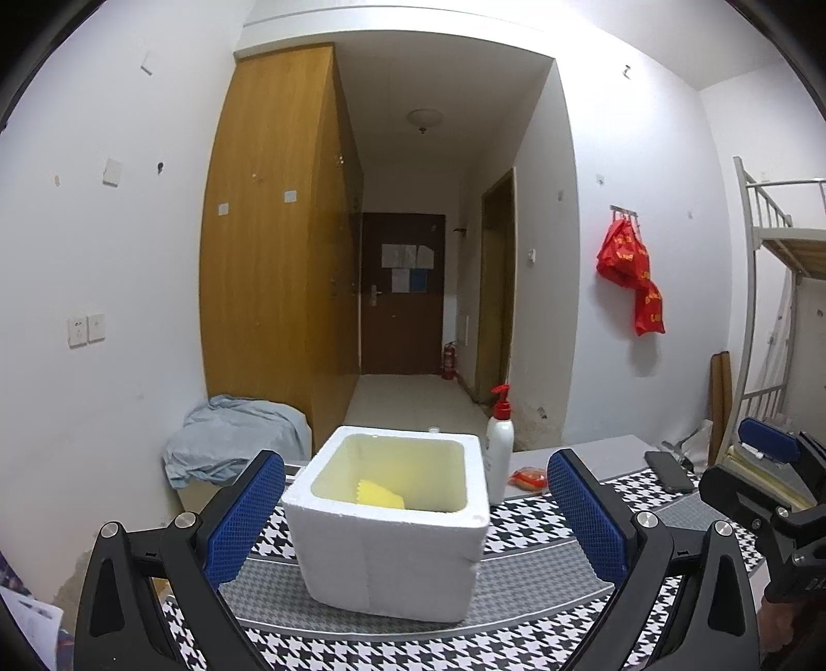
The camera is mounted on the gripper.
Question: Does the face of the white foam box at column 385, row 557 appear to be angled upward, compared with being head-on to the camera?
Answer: no

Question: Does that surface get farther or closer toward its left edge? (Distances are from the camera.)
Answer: farther

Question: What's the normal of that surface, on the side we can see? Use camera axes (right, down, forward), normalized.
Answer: (-0.11, 0.14, -0.98)

